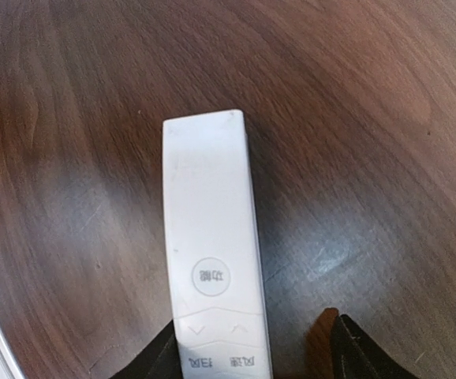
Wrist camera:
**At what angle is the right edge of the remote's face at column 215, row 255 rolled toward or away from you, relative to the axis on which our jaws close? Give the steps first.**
Normal (right, down, forward): (-0.11, -0.23, -0.97)
Line between the fingertips: (0.99, -0.02, -0.12)
Result: 0°.

